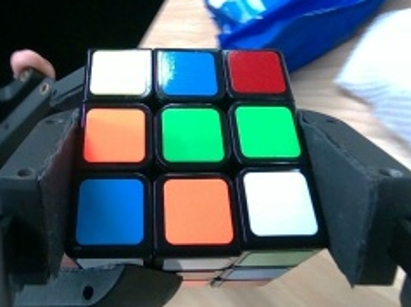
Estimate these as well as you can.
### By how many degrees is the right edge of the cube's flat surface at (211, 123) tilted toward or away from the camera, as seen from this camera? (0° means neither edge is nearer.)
away by 10°

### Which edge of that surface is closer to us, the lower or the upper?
lower

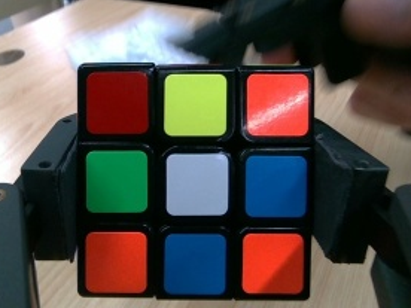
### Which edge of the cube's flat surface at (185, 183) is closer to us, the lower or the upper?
upper

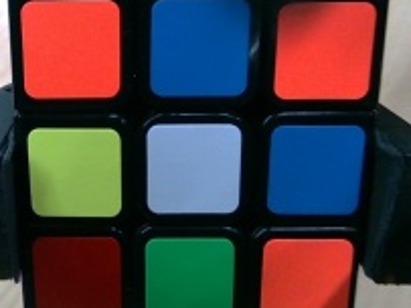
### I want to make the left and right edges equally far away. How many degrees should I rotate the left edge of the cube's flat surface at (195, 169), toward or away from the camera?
turn it away from the camera by 5°

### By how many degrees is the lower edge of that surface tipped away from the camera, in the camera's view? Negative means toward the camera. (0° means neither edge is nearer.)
21

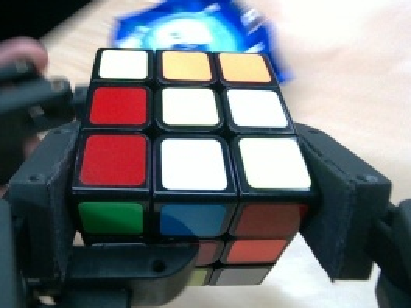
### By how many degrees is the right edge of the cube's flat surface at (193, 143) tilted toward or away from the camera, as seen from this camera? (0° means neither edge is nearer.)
away by 10°

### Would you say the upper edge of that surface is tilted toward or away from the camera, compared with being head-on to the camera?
away

